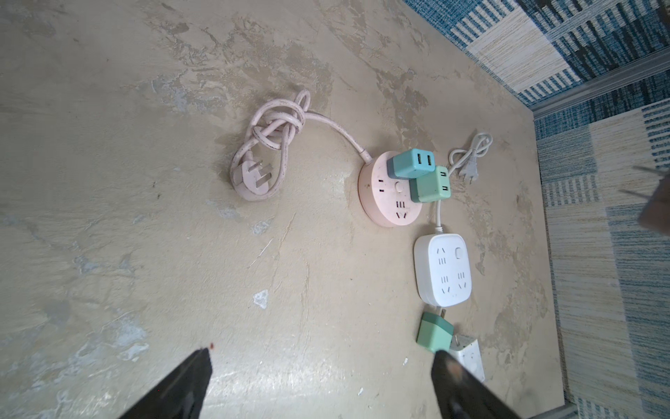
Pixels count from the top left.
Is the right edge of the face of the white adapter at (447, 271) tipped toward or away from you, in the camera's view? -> Away from me.
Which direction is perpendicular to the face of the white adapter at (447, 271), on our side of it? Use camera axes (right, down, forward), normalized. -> x=0.52, y=-0.15, z=-0.84
